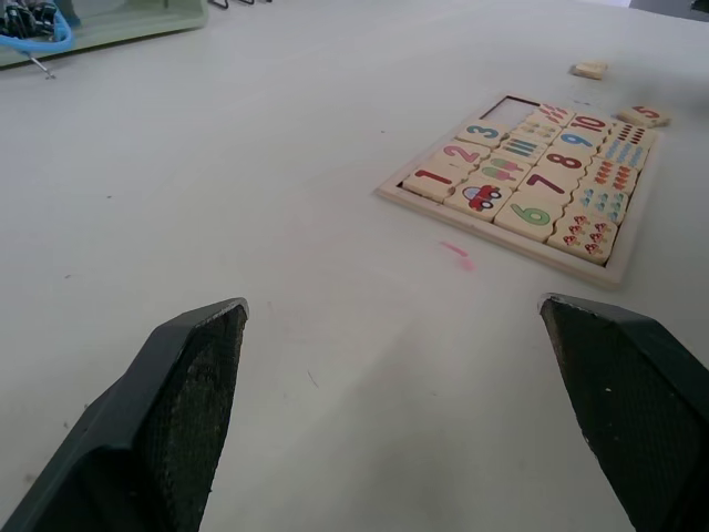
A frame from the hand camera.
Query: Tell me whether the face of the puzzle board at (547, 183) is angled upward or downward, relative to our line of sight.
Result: Up.
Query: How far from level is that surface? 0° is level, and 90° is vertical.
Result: 1°.
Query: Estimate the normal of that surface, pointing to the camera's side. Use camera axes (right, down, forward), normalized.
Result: [0.04, -0.73, -0.68]
